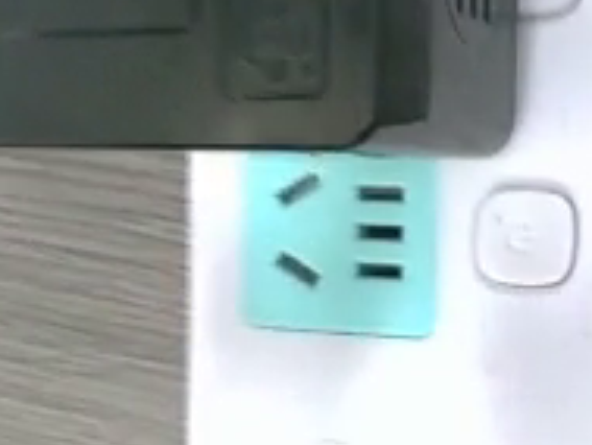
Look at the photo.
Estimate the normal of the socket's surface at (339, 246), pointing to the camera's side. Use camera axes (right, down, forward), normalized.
(-0.39, 0.07, -0.92)

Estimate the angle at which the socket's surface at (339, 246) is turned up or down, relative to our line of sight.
Down by 5 degrees

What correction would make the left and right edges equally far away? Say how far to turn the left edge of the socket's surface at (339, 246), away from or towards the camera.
Turn it towards the camera by 21 degrees

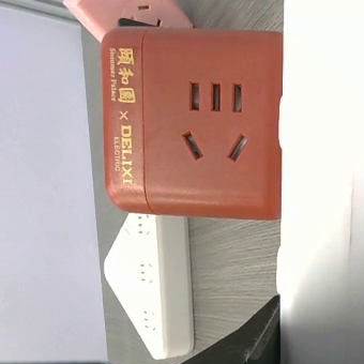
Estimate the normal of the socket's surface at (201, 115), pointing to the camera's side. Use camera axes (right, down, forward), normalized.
(-0.37, -0.02, -0.93)

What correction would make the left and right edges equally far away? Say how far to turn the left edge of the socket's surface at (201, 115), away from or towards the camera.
Turn it towards the camera by 19 degrees

